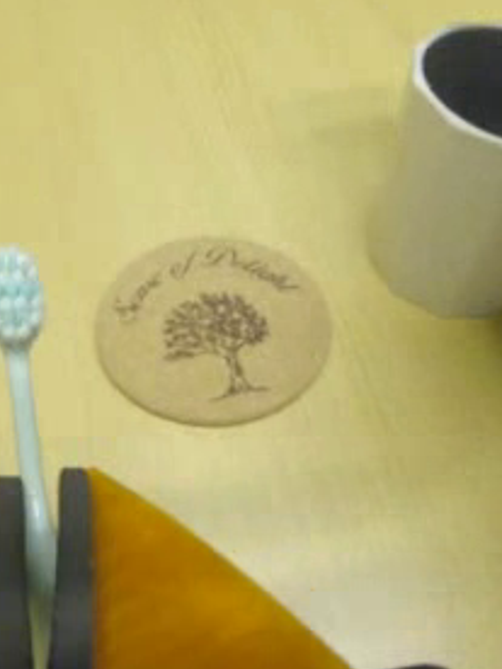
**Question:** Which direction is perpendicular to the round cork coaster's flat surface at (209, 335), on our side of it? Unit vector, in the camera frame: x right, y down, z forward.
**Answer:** (0.09, -0.49, -0.87)

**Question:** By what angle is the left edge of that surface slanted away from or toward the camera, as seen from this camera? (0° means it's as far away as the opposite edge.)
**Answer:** 3° toward

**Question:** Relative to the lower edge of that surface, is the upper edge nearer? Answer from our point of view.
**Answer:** No

